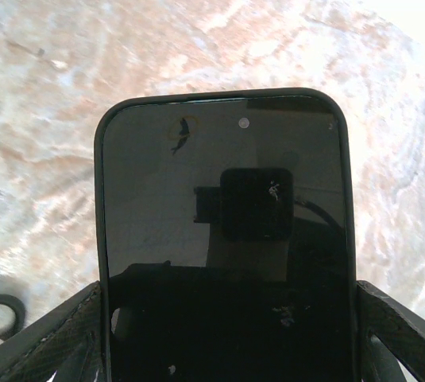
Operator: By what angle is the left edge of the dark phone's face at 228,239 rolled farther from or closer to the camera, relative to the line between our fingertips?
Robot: 0 degrees.
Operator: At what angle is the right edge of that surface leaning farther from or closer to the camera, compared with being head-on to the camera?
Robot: 0 degrees.
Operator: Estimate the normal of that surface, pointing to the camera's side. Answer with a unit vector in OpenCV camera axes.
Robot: (-0.06, -0.04, -1.00)
